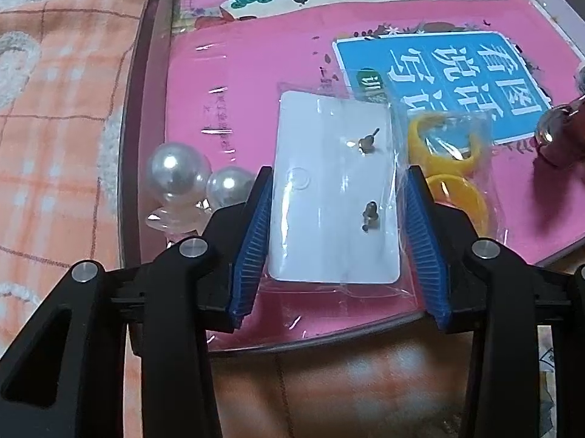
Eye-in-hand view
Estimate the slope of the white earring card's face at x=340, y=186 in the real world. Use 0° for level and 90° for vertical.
11 degrees.

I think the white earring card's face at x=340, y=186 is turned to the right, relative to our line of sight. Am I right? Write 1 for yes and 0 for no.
1

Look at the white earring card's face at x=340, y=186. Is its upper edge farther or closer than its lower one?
Farther.

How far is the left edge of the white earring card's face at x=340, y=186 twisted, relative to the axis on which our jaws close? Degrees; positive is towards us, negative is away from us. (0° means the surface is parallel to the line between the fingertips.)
13

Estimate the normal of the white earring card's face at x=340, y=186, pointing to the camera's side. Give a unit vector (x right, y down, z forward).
x=0.13, y=-0.21, z=-0.97

